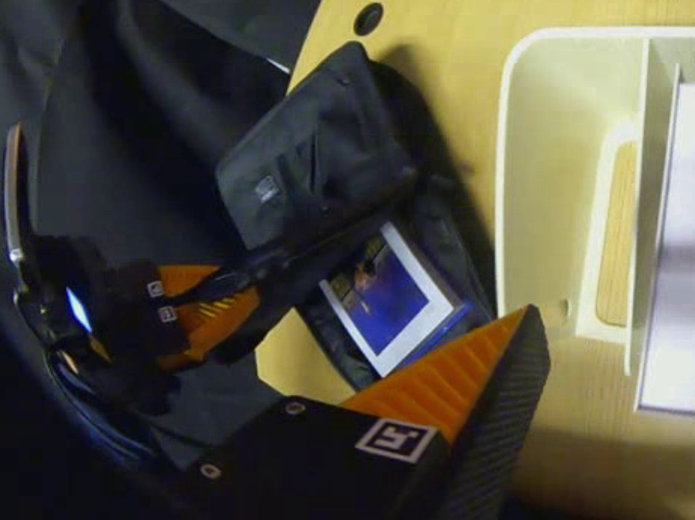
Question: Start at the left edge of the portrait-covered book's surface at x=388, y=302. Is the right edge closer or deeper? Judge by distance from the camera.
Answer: Closer.

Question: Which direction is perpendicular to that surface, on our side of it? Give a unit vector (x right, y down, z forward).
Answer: x=-0.77, y=0.10, z=-0.62

